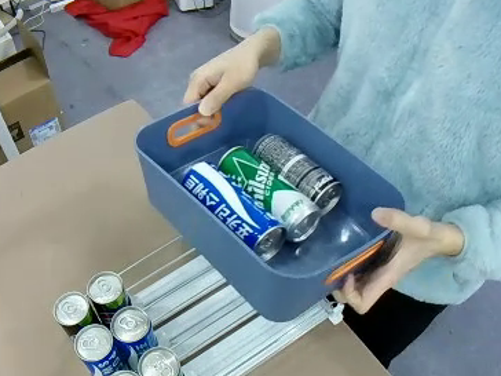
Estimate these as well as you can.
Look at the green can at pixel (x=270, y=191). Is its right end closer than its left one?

yes

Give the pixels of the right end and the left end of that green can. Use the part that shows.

(x=313, y=231) and (x=226, y=152)

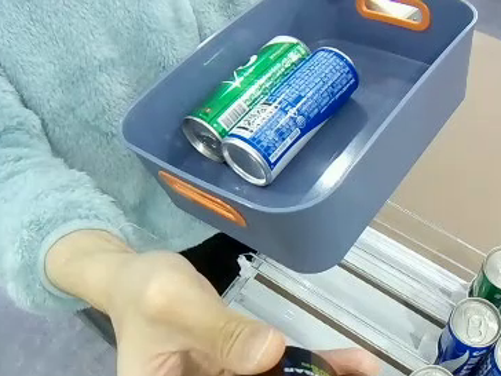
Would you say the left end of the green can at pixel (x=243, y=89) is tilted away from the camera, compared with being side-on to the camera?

no

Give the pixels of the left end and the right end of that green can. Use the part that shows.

(x=190, y=143) and (x=298, y=38)

